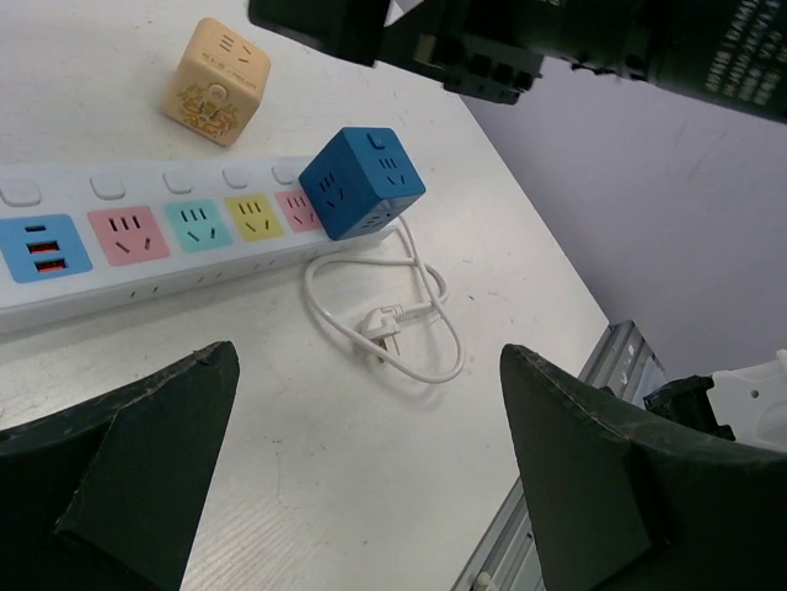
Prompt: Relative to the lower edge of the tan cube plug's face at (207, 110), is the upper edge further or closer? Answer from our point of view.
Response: Closer

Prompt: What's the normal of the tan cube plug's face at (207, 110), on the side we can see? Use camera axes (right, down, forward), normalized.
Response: x=0.01, y=0.83, z=-0.56

